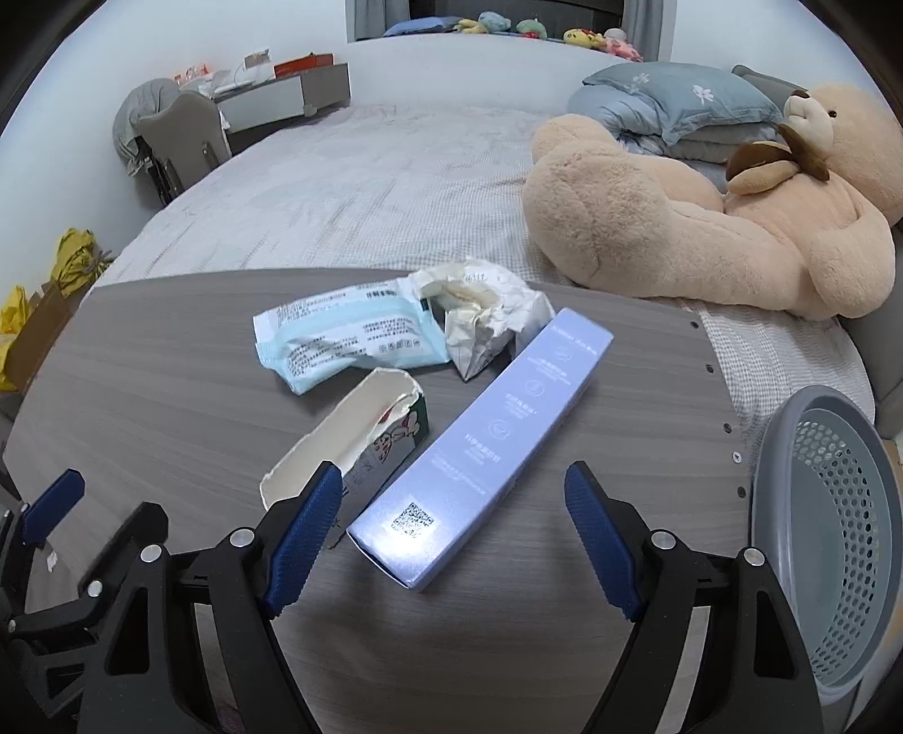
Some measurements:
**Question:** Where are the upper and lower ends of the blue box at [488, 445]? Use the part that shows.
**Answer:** [592, 318] and [375, 564]

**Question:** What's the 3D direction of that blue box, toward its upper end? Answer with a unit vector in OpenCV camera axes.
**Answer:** (0.65, -0.60, 0.46)

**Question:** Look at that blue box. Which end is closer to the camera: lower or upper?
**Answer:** lower

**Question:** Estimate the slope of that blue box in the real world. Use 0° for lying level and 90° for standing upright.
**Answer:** 1 deg

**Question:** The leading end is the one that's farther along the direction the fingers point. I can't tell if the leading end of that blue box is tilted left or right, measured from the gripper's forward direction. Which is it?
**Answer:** right

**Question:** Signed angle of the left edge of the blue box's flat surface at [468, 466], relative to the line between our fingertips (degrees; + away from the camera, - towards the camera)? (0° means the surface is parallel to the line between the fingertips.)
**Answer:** -2

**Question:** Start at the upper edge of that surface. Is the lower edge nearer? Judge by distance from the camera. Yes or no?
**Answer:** yes

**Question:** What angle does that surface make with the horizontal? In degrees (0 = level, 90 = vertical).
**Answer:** 2 deg

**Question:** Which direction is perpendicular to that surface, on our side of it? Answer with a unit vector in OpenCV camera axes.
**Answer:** (0.03, -0.59, -0.81)

